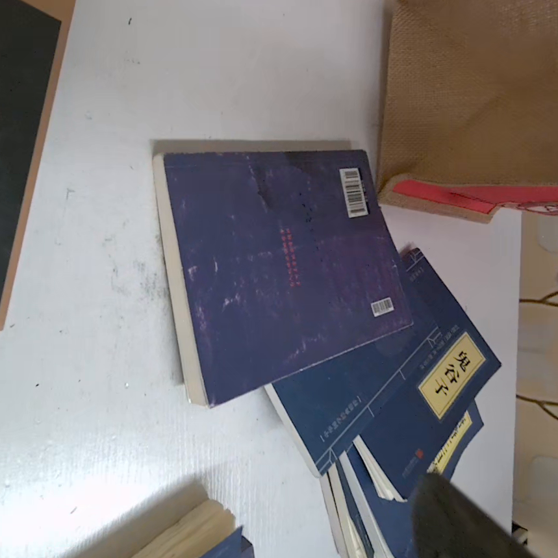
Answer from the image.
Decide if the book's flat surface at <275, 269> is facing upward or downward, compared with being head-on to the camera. Upward
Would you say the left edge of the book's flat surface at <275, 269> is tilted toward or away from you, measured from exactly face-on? Toward me
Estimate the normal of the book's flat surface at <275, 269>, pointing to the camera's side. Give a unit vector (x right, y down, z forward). (0.68, -0.10, -0.73)
